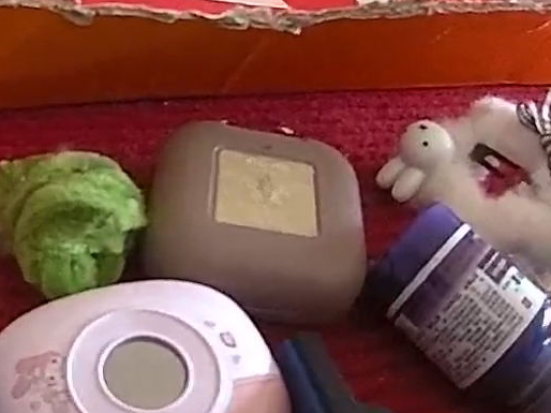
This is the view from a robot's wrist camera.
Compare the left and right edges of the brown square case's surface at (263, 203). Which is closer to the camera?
Left.

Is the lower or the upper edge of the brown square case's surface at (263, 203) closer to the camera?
Lower.

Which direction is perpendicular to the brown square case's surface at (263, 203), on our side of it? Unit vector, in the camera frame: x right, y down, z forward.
x=0.24, y=-0.65, z=-0.72

